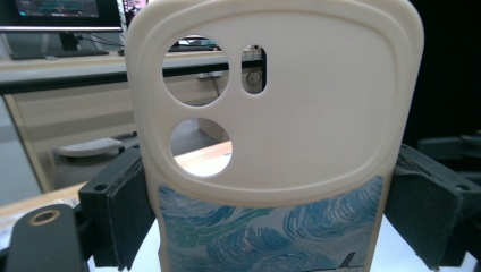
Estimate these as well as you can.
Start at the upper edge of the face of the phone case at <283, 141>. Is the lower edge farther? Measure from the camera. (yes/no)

Yes.

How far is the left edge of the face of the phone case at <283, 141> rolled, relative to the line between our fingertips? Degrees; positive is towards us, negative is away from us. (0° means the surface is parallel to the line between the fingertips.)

0

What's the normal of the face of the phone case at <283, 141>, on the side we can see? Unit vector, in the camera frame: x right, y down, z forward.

[-0.01, 0.29, -0.96]

